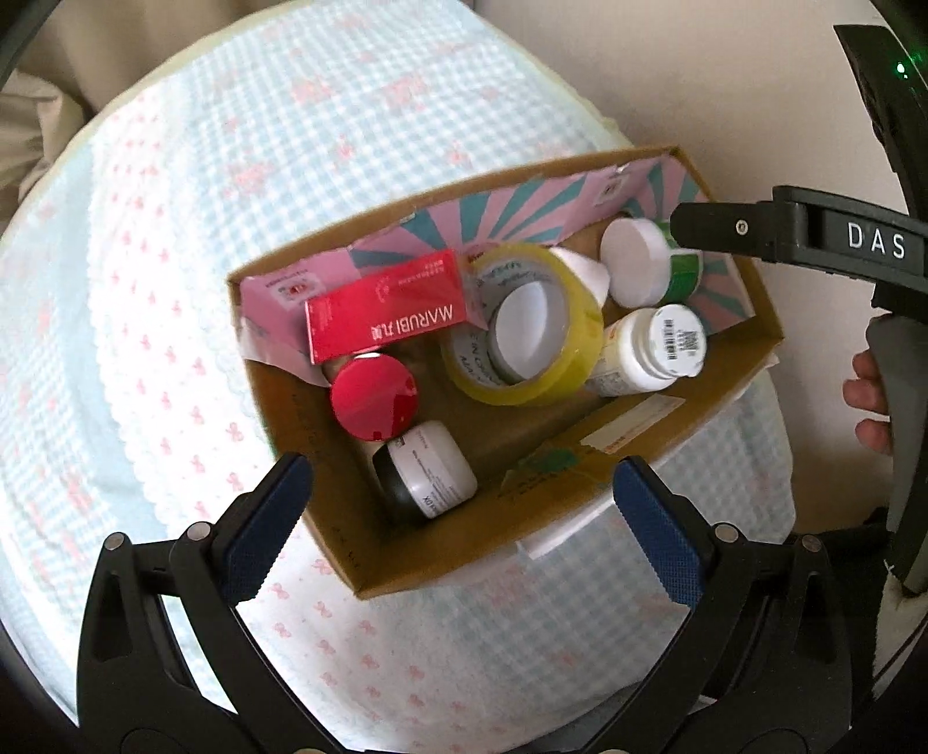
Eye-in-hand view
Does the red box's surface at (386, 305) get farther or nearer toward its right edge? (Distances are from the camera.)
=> Nearer.
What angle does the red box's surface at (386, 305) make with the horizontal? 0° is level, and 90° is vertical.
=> 20°.
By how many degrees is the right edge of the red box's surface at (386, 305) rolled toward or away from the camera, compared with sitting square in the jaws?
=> 12° toward.
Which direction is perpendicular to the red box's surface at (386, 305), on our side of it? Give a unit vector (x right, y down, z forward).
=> x=-0.20, y=0.02, z=-0.98
